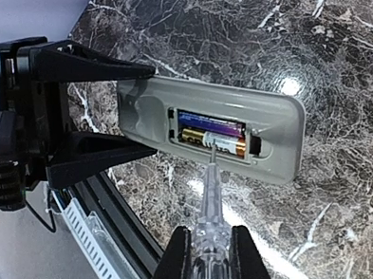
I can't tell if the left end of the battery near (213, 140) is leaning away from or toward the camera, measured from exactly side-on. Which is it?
away
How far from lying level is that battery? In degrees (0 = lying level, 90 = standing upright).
3°
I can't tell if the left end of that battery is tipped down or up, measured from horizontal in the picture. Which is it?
up
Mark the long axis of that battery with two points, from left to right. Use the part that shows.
(180, 133) and (246, 147)
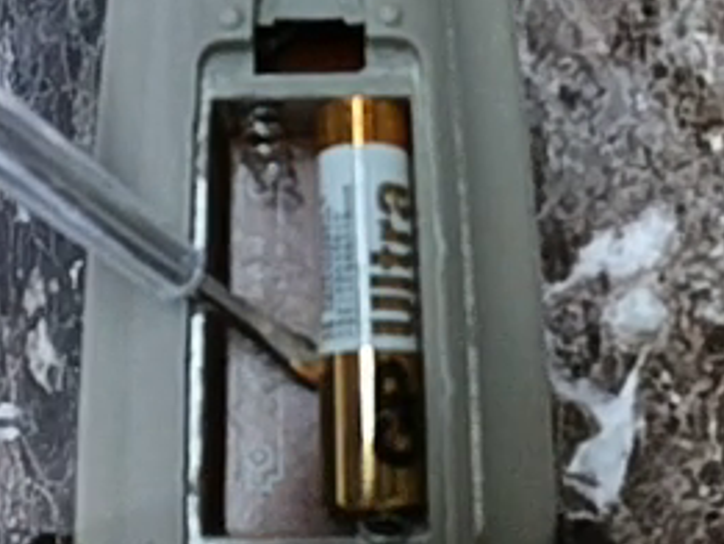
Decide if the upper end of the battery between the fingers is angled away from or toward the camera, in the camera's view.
away
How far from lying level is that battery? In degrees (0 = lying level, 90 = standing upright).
6°
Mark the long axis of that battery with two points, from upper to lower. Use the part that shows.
(364, 99) and (372, 523)
